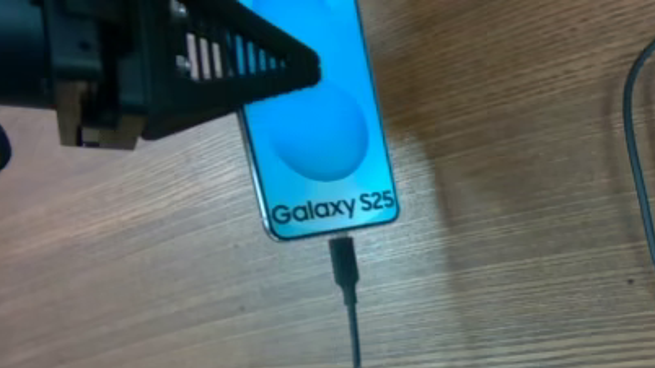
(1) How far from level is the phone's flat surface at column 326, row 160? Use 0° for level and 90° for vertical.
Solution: 37 degrees
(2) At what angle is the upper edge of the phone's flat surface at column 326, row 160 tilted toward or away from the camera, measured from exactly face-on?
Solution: 8 degrees away
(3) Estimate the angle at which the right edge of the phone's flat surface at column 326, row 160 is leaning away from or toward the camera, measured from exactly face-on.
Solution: 0 degrees
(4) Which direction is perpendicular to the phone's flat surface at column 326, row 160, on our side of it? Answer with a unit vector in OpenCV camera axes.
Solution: x=-0.01, y=-0.10, z=-0.99
